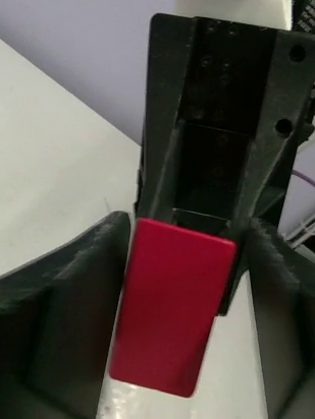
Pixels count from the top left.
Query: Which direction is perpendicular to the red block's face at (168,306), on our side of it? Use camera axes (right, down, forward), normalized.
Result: [-0.14, 0.31, -0.94]
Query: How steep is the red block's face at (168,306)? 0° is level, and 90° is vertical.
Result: 75 degrees
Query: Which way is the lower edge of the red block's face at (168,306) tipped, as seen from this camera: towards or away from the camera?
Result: away from the camera
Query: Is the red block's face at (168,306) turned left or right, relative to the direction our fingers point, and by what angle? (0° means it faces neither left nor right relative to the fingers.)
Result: left by 2 degrees
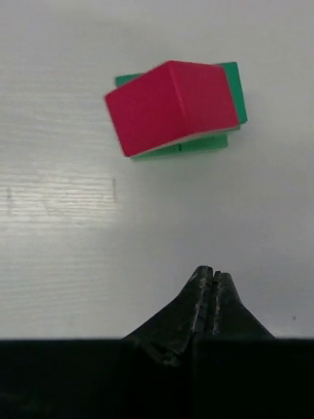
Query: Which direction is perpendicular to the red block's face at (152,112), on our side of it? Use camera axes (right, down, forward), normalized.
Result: [-0.60, 0.29, -0.74]
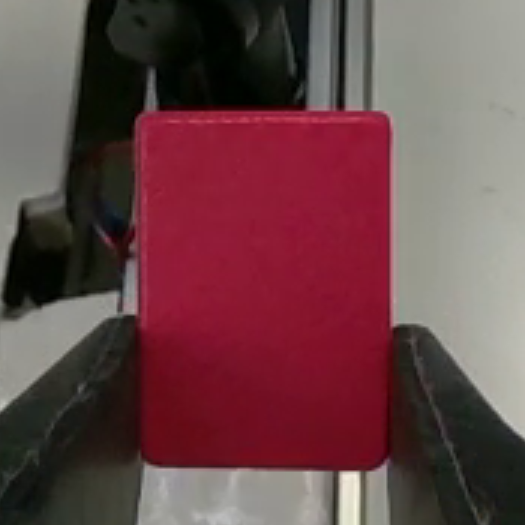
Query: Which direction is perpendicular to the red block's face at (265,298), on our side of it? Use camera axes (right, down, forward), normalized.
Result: [-0.06, 0.08, -0.99]
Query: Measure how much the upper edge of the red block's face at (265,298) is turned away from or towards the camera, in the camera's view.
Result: towards the camera by 7 degrees
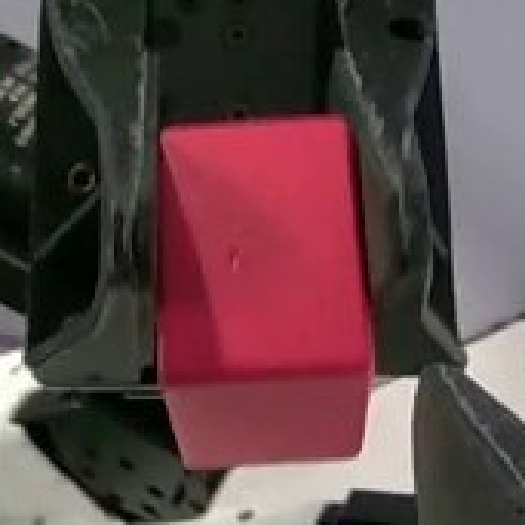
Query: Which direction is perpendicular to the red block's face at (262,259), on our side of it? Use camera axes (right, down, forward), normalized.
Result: [0.01, -0.38, -0.92]
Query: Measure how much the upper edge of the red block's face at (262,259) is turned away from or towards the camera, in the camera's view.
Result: away from the camera by 23 degrees
